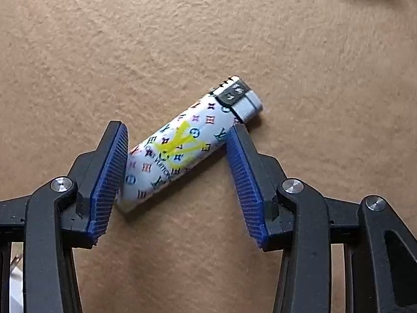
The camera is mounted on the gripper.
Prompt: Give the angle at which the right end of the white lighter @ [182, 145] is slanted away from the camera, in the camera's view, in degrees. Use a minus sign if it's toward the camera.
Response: 3

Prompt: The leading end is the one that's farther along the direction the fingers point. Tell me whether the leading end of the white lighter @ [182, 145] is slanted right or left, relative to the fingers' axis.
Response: Right.

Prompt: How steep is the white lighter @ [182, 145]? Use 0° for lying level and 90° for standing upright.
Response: 0 deg.

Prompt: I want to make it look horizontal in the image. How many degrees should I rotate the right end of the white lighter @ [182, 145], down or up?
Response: Turn it down by 40 deg.

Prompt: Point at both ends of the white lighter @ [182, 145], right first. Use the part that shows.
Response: [249, 86] and [112, 200]

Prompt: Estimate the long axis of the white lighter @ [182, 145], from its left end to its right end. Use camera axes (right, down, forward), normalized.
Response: (0.75, -0.66, 0.10)

